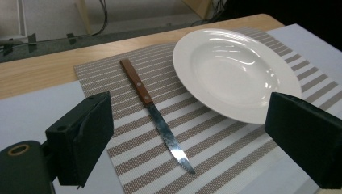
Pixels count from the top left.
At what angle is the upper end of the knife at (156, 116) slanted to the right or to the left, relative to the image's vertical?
Left by 30 degrees
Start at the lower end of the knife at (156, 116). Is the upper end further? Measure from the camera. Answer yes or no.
Yes
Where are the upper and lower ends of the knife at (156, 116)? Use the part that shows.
(123, 59) and (190, 175)
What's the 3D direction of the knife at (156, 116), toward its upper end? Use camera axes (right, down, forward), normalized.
(-0.50, -0.76, 0.42)
